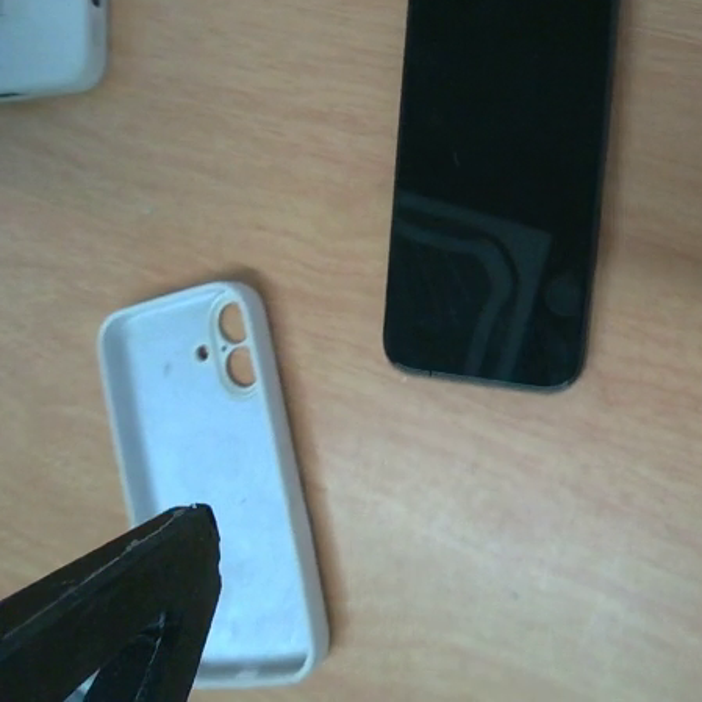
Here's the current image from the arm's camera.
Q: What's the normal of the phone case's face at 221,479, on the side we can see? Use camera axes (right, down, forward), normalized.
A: x=-0.51, y=0.06, z=-0.86
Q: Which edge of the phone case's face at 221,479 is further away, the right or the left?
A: left
